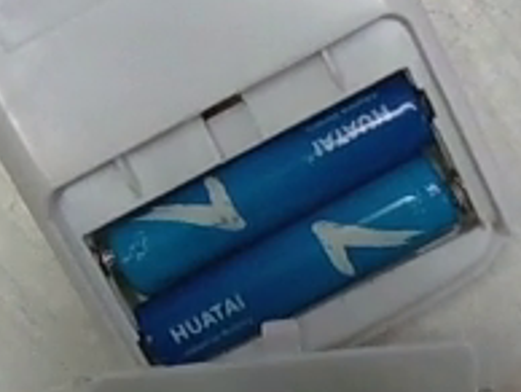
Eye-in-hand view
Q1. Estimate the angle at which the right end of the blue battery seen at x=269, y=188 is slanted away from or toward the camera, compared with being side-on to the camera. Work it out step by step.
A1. Ends: right x=430, y=106; left x=109, y=270
Axis, left to right (right, down, forward): (0.89, -0.45, -0.06)
Result: toward by 3 degrees

